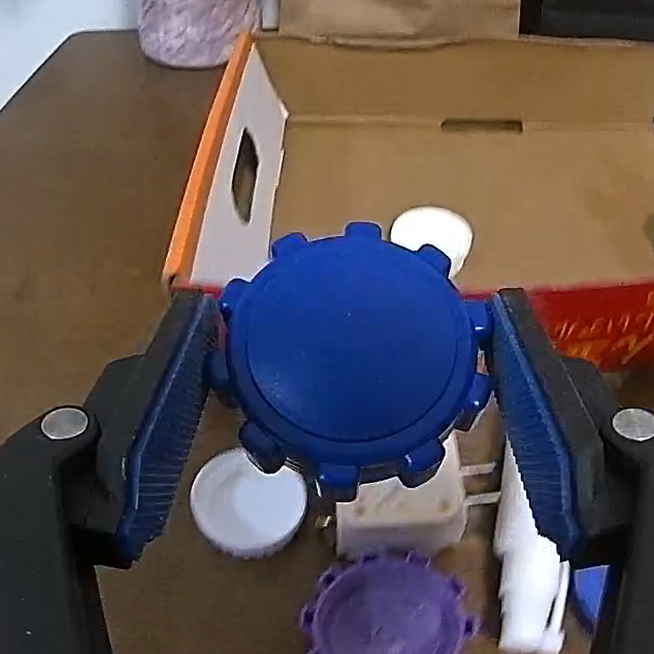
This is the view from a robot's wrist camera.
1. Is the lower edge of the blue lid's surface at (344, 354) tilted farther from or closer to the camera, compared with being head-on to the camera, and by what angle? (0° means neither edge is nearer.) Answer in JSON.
{"direction": "closer", "degrees": 18}
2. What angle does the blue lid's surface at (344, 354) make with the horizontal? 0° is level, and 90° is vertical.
20 degrees
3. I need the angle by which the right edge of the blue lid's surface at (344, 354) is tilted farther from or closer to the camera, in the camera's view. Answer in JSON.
{"direction": "none", "degrees": 0}
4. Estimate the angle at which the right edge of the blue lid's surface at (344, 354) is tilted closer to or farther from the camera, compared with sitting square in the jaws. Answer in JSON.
{"direction": "closer", "degrees": 1}
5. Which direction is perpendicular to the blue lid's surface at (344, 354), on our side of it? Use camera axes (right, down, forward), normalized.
(-0.03, -0.35, -0.94)
